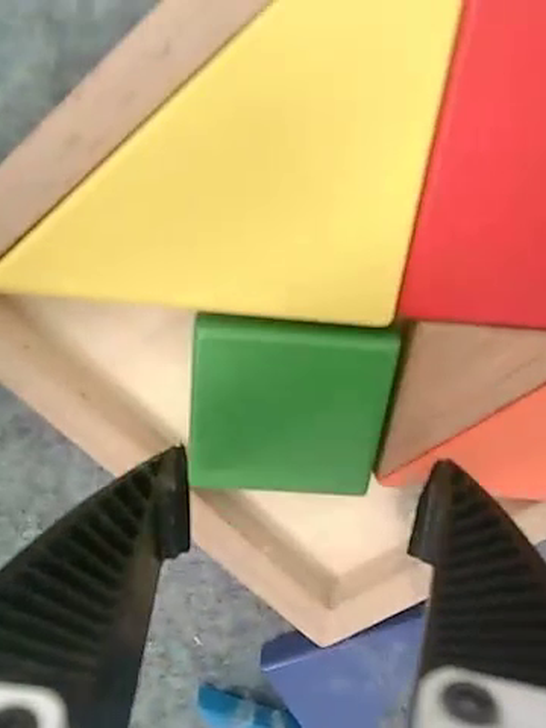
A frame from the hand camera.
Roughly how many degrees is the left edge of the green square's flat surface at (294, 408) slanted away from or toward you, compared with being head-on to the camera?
4 deg toward.
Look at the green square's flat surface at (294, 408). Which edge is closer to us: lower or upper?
Upper.
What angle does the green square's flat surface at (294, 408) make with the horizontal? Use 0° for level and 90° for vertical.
5 deg.
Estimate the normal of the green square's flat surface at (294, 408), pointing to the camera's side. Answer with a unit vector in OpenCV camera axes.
[0.03, 0.49, -0.87]
